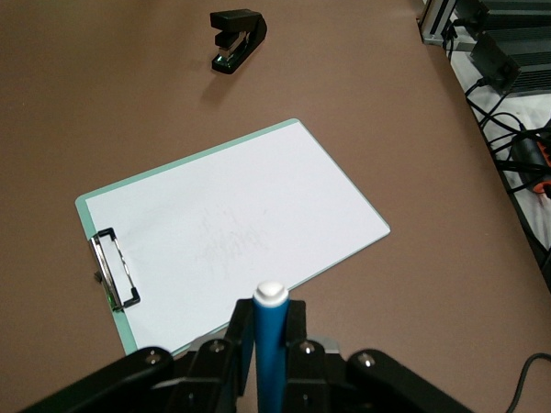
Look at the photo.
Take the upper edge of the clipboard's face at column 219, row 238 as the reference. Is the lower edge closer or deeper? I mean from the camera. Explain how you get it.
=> Normal (right, down, forward): (0.05, -0.56, -0.83)
Result: closer
